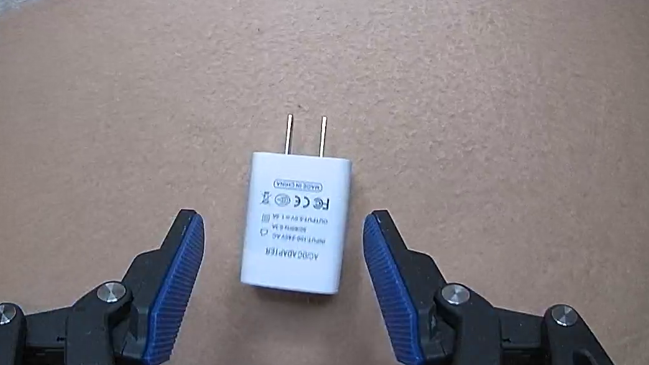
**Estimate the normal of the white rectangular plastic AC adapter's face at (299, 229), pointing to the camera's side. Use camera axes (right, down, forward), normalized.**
x=-0.04, y=-0.08, z=-1.00

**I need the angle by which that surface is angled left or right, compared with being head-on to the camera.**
6° left

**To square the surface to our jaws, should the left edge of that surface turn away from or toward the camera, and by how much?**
turn it 9° toward the camera

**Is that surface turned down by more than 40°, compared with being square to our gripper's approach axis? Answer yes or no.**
no

